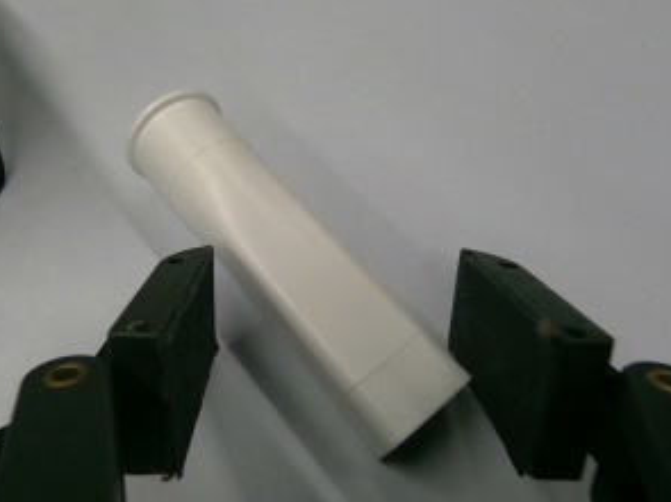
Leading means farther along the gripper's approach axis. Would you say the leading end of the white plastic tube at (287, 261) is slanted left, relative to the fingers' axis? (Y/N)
Y
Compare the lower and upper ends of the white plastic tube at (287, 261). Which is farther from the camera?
the upper end
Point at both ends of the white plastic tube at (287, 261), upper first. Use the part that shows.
(151, 106) and (426, 419)
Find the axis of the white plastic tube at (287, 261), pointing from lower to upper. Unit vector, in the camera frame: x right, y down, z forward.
x=-0.65, y=-0.70, z=0.31
